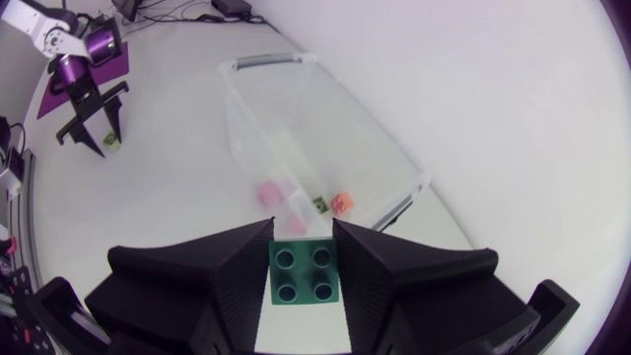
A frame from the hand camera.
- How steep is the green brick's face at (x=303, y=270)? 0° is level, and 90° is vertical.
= 30°.
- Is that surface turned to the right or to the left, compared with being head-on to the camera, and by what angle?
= 0°.
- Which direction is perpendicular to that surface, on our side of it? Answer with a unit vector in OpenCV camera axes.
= x=0.06, y=-0.12, z=-0.99
